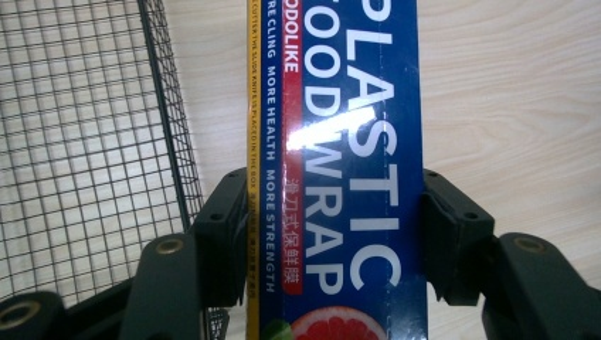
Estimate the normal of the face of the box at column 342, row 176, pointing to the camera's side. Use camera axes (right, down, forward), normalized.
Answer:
(0.15, -0.15, -0.98)
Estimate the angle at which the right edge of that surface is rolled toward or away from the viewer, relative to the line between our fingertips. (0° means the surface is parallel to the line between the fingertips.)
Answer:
Away from the viewer by 9 degrees
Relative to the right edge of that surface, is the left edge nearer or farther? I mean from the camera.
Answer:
Nearer
